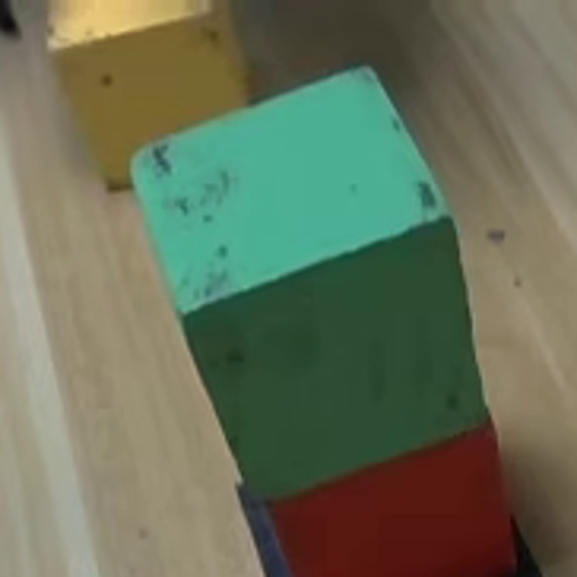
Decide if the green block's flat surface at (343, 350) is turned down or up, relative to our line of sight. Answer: down
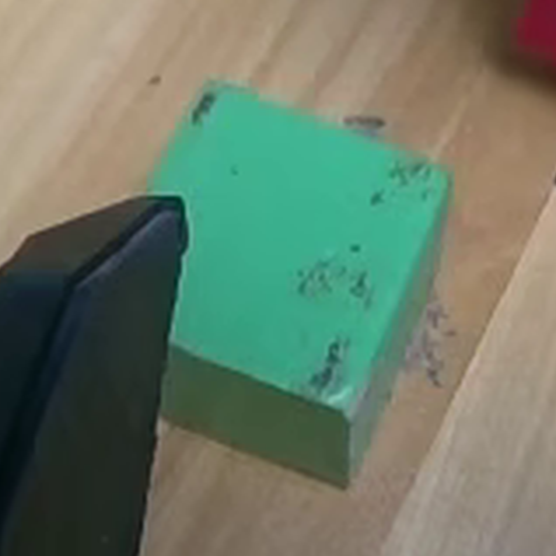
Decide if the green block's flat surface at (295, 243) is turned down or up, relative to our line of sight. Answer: up
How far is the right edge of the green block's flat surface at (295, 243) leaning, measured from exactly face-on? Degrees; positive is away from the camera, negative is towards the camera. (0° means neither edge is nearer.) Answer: -1
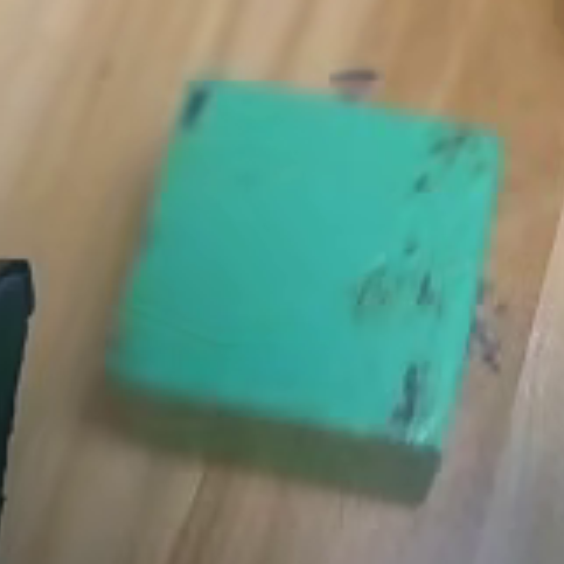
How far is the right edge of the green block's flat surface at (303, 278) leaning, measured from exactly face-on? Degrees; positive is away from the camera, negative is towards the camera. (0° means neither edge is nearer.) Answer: 0
